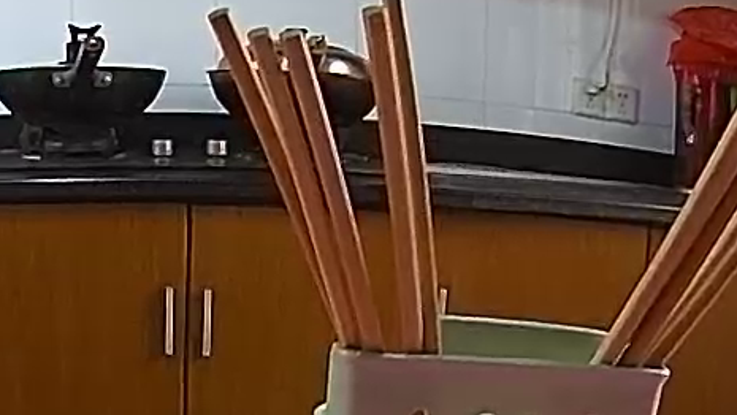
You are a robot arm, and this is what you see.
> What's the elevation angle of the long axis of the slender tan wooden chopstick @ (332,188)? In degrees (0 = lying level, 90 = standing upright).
62 degrees
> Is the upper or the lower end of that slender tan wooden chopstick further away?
lower
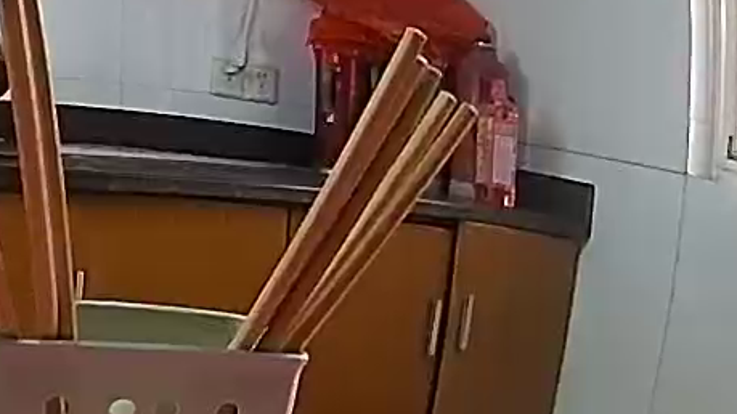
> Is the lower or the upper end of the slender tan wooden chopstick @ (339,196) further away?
lower
